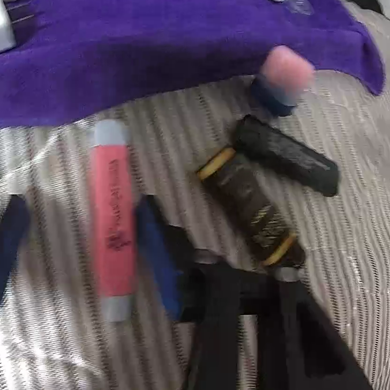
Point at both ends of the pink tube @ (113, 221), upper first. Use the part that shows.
(108, 119) and (116, 322)
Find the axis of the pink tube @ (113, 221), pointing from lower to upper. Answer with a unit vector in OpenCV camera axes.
(-0.11, -0.99, 0.08)
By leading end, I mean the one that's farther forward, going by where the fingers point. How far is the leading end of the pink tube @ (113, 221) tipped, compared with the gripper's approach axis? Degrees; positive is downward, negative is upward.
-55
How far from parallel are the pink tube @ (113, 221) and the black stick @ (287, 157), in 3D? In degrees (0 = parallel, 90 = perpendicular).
61 degrees
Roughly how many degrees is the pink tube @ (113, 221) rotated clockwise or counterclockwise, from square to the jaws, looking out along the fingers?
2 degrees counterclockwise
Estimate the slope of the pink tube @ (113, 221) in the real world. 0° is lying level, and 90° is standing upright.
5 degrees
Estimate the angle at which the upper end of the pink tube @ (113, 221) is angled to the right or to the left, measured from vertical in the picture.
2 degrees to the left
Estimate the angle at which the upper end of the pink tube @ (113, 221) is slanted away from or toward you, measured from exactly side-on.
1 degree away from me
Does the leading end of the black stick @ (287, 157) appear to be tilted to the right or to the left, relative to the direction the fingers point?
to the left
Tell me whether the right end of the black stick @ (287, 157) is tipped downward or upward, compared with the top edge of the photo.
downward
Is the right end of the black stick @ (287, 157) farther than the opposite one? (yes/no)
yes
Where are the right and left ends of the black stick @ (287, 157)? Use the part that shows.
(340, 188) and (232, 127)
